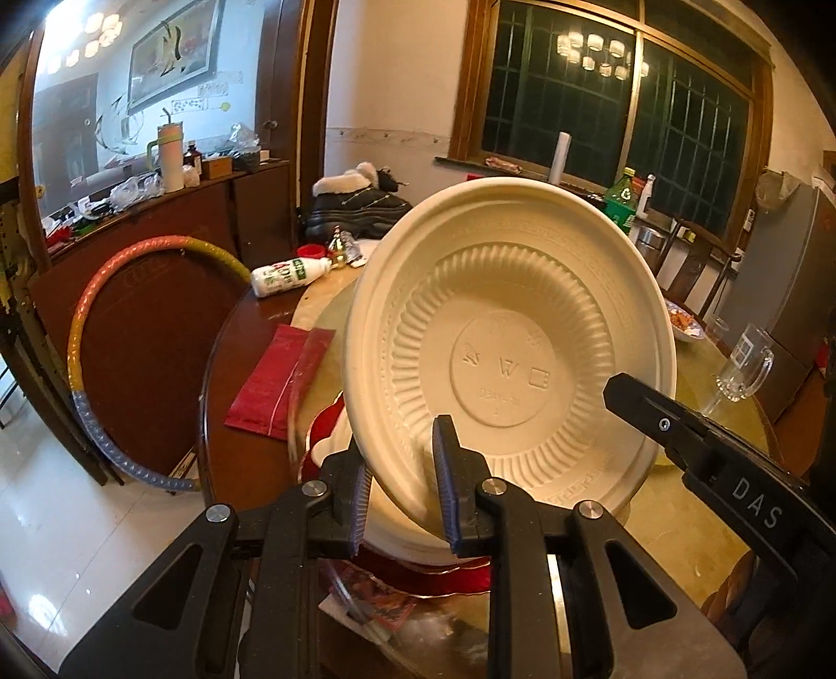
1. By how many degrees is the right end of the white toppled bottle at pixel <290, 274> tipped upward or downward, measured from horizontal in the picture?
14° up.
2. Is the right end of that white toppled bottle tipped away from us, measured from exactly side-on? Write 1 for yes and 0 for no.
1
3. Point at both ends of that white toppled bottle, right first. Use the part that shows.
<330, 265> and <251, 285>
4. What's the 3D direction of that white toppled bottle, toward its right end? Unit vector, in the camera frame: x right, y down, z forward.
x=0.73, y=-0.31, z=0.62
